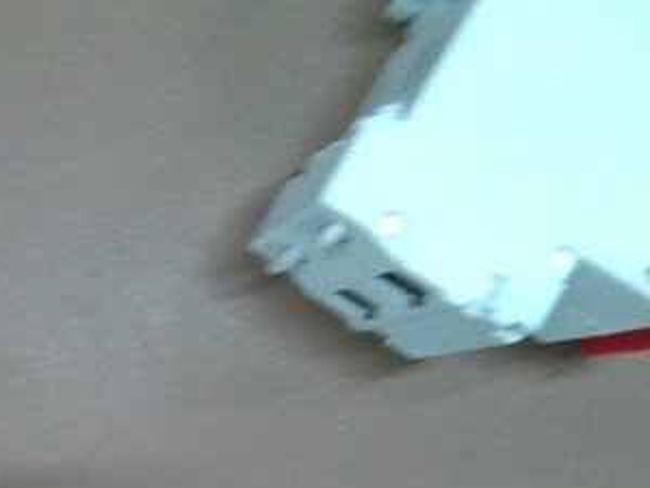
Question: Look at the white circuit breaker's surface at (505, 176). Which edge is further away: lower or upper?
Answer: Upper

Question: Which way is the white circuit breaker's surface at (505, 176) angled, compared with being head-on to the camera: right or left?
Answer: Right

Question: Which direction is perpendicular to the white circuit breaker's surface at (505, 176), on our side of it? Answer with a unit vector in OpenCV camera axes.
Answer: x=0.40, y=-0.20, z=-0.90

